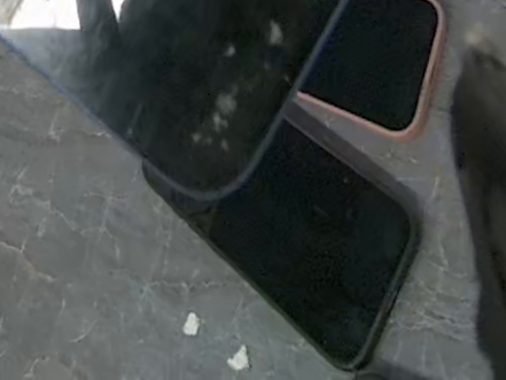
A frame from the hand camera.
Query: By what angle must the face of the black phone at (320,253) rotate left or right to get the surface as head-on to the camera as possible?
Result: turn it 20° right
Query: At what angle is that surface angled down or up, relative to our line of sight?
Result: 13° up
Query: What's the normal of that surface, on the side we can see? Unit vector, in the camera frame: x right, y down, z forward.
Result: x=-0.40, y=-0.26, z=-0.88
